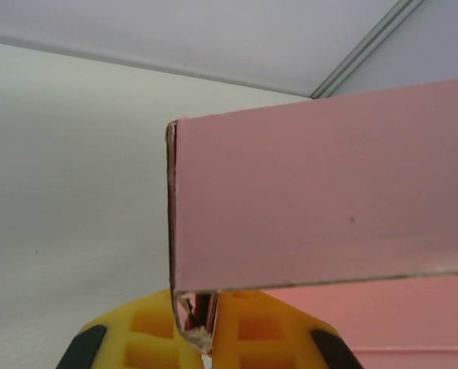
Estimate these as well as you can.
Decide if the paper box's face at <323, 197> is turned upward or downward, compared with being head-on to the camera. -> Up
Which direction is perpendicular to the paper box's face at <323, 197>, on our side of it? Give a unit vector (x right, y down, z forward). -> [-0.02, -0.47, -0.88]
